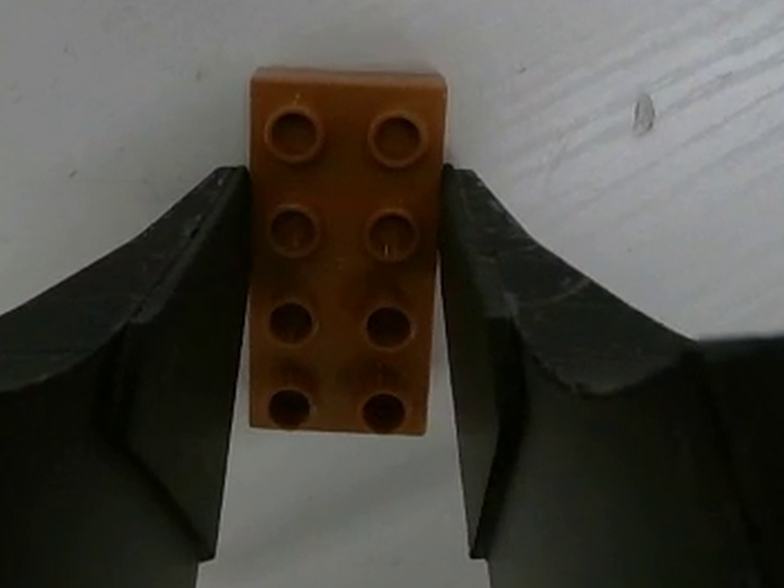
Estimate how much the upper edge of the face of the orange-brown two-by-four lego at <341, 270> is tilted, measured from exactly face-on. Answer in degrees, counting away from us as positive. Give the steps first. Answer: Normal (right, down, forward): [0.02, 0.44, -0.90]
Result: -25
